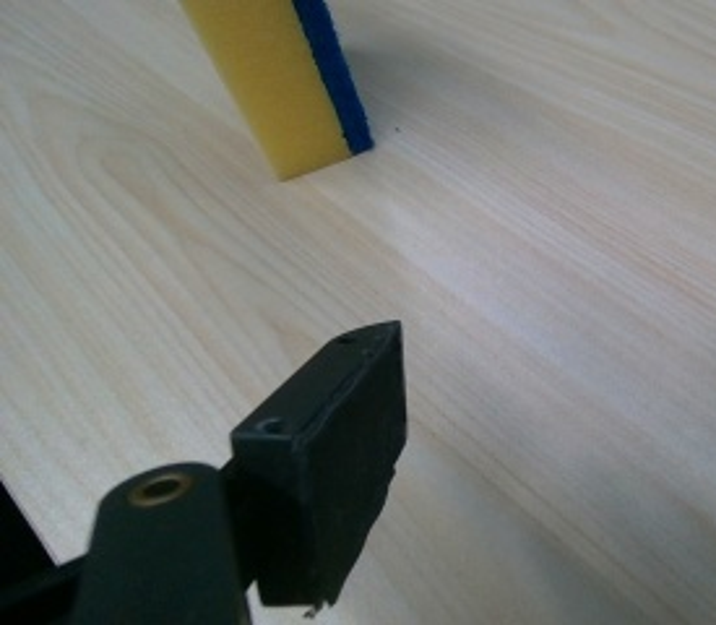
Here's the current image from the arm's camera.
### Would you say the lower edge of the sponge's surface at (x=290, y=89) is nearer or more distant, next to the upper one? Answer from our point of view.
More distant.

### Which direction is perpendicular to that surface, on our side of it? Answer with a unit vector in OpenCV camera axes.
(0.29, 0.75, -0.60)

